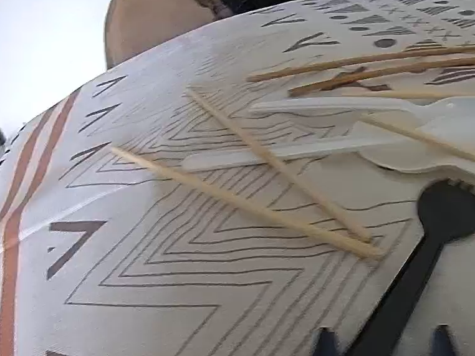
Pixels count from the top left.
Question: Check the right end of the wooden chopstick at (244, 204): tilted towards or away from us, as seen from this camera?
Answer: towards us

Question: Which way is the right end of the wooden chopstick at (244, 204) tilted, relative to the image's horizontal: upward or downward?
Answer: downward

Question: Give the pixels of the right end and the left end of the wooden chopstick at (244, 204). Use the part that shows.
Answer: (381, 259) and (110, 148)

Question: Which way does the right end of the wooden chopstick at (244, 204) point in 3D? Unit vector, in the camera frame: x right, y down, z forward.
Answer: [0.73, 0.27, -0.63]

